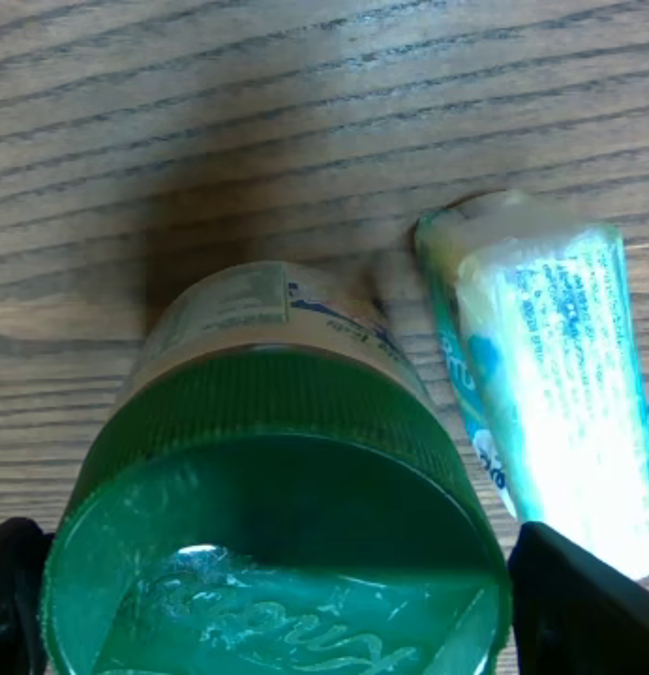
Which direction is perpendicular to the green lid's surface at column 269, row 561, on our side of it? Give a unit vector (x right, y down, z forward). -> [0.11, 0.23, -0.97]
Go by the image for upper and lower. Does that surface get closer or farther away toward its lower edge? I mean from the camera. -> farther away
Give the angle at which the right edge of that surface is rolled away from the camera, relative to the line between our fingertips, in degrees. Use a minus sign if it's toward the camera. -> 1
